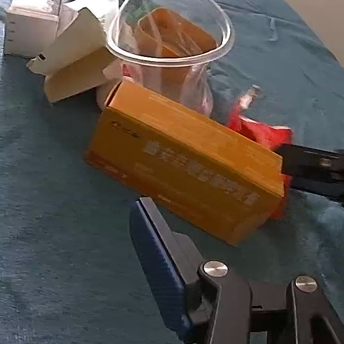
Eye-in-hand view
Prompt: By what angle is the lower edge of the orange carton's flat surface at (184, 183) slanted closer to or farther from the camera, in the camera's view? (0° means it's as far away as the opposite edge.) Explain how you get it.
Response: Normal (right, down, forward): x=-0.22, y=0.66, z=-0.72
Result: farther by 44 degrees

